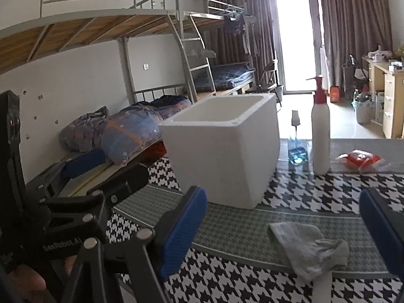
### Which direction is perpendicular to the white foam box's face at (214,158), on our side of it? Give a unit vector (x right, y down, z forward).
[-0.55, 0.49, -0.68]

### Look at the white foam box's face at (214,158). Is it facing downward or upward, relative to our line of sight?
Down

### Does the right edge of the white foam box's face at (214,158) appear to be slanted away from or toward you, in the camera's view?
Toward

